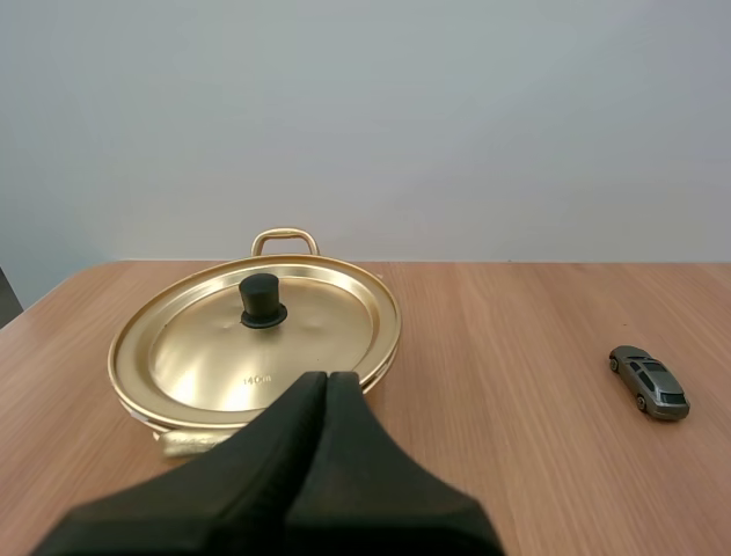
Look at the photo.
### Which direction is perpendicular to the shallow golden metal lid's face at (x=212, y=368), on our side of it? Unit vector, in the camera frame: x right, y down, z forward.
x=-0.09, y=-0.84, z=-0.53

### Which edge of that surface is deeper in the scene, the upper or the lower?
The upper edge

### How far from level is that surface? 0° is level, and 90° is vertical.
5 deg

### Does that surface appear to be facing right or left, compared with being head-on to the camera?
Left

